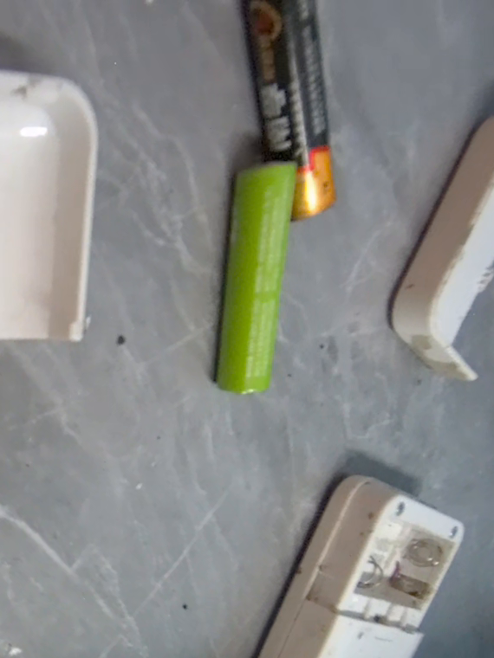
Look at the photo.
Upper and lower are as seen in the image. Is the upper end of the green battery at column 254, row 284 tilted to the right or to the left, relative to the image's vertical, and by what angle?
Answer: 6 degrees right
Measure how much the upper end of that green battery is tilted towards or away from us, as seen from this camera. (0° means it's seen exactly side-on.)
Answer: 6 degrees towards
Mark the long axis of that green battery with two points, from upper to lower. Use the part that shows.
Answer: column 266, row 163 and column 242, row 393
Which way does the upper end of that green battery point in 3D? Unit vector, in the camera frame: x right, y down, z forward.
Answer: x=0.03, y=-0.99, z=-0.16
